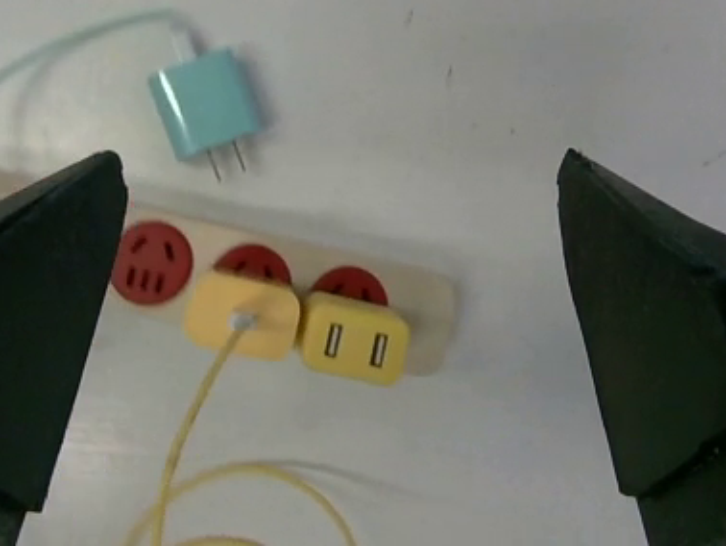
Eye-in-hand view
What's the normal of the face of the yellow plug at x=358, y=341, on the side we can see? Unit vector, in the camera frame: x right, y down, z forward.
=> x=0.14, y=0.06, z=-0.99
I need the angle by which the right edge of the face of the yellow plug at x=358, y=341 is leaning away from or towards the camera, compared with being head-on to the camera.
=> Away from the camera by 8 deg
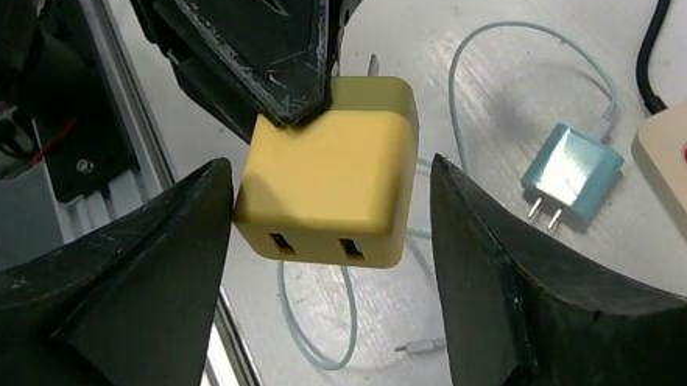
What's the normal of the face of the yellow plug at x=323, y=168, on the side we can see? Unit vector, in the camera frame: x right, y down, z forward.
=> x=-0.18, y=-0.37, z=-0.91
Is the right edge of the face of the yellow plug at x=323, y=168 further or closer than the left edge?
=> Closer
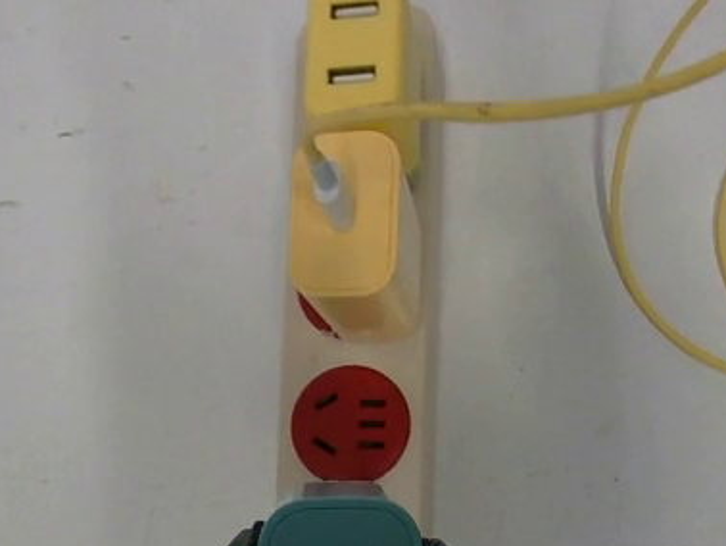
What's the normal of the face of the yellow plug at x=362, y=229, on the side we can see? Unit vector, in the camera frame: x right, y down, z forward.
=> x=-0.21, y=-0.32, z=-0.92
